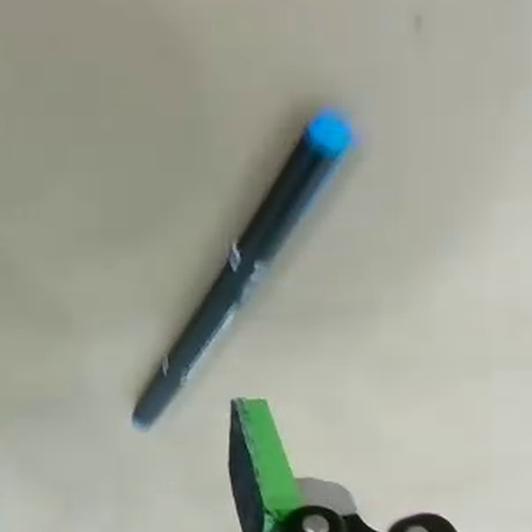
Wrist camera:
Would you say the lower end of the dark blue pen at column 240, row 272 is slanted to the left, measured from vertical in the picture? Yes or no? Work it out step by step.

Ends: lower column 136, row 425; upper column 339, row 116
Result: yes

